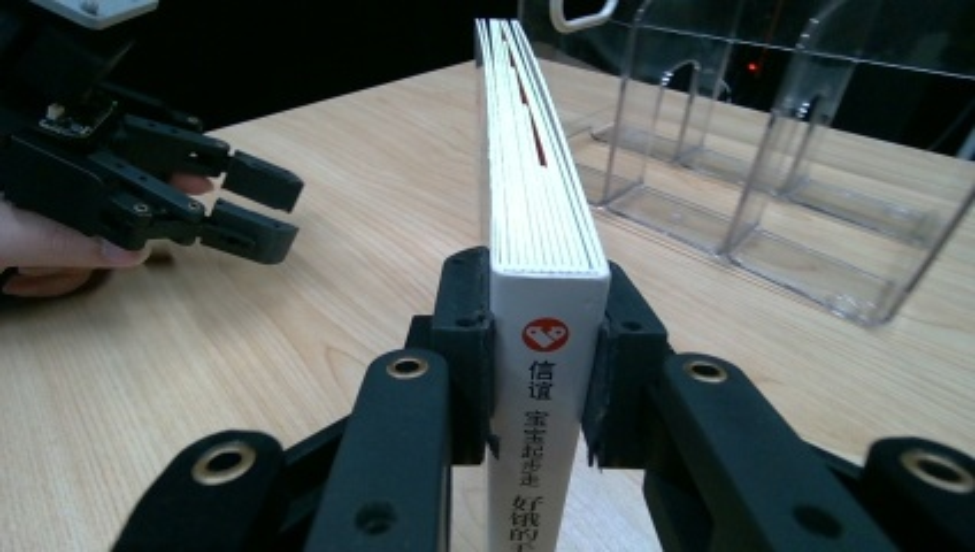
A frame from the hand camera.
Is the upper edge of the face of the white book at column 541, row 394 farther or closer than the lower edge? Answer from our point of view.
closer
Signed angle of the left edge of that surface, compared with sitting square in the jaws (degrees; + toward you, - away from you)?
1
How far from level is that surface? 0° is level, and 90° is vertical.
84°
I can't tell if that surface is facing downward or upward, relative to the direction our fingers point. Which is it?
down
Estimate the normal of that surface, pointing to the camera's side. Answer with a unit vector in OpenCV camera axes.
x=0.02, y=0.52, z=-0.85
